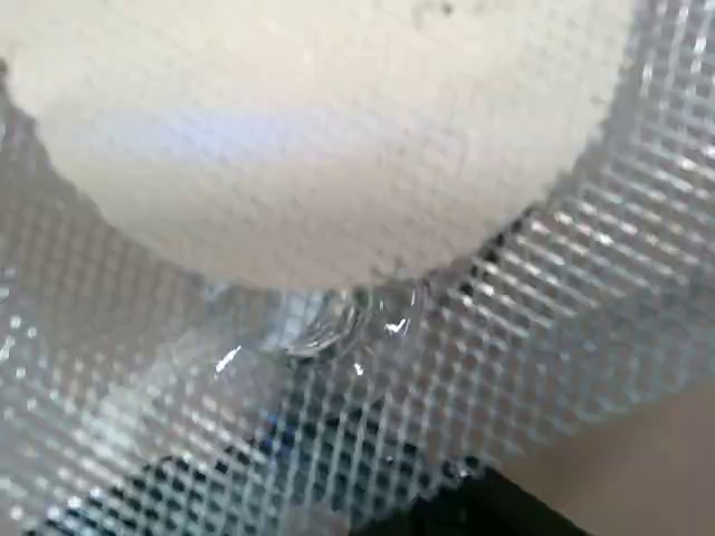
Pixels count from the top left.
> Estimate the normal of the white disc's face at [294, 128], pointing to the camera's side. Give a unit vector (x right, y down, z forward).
x=-0.07, y=-0.04, z=-1.00
